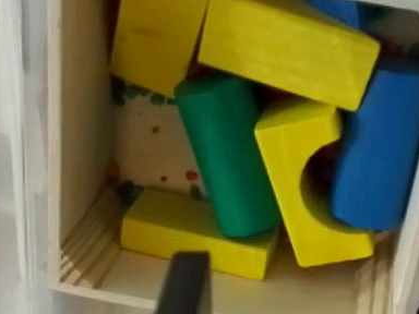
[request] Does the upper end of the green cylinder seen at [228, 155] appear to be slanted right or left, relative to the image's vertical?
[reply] left
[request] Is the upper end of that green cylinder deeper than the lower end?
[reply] no
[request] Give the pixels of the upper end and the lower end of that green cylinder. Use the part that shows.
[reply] [207, 73] and [250, 236]
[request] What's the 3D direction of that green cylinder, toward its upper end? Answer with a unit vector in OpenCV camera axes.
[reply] (-0.25, -0.91, -0.33)
